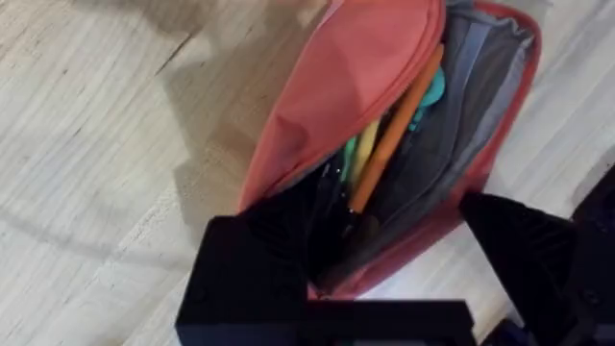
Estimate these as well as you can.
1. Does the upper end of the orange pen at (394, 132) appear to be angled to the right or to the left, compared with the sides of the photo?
Right.
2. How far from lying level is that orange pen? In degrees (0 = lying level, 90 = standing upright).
1°.
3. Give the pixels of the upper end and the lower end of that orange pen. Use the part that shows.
(441, 44) and (352, 211)
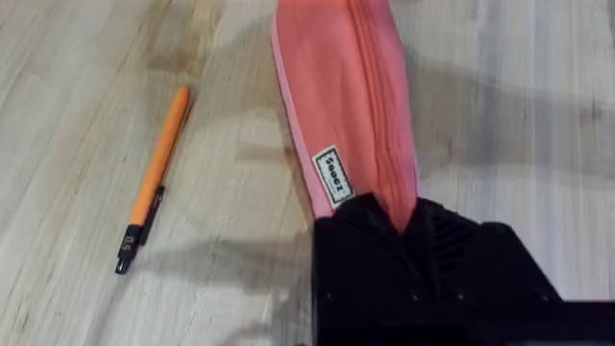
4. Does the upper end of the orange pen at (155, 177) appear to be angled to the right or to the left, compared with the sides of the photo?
Right.
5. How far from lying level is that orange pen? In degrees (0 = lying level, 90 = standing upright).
1°.
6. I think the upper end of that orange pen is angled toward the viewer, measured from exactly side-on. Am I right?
No.
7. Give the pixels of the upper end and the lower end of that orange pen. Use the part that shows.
(185, 86) and (122, 274)
